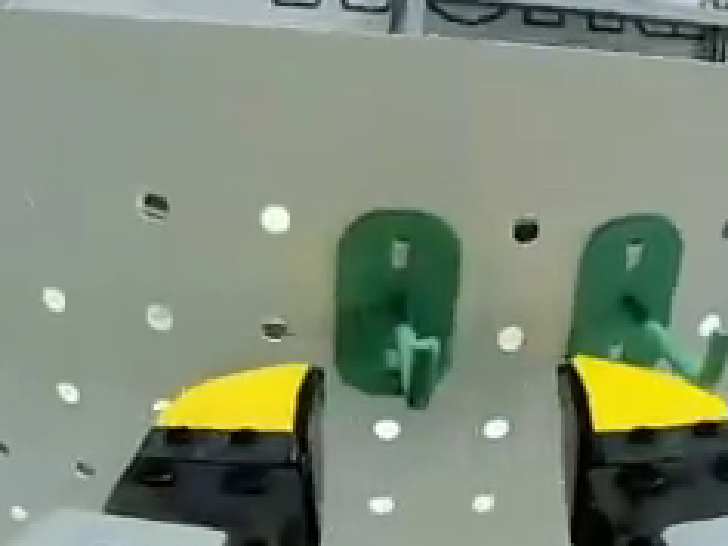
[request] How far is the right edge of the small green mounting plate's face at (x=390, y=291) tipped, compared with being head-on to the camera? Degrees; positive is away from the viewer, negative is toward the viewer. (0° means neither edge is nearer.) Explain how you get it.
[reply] Normal (right, down, forward): x=0.01, y=0.39, z=-0.92
Result: 3
